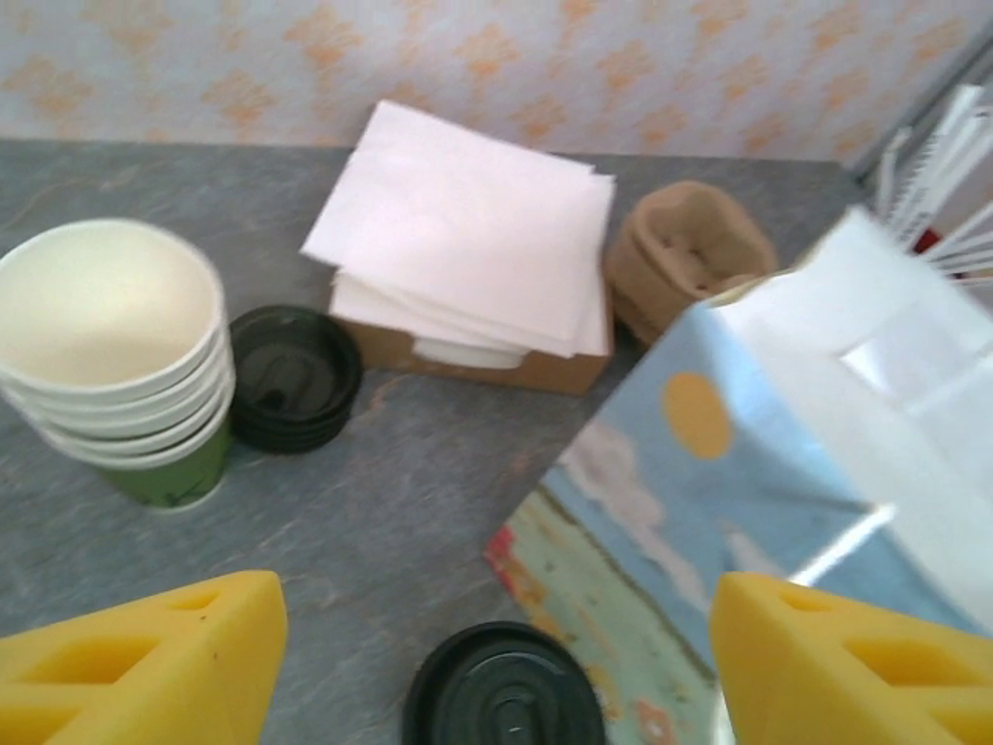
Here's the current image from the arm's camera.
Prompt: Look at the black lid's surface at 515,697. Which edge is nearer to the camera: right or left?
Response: the left edge

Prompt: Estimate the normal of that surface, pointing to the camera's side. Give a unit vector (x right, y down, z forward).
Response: [0.29, -0.50, -0.82]

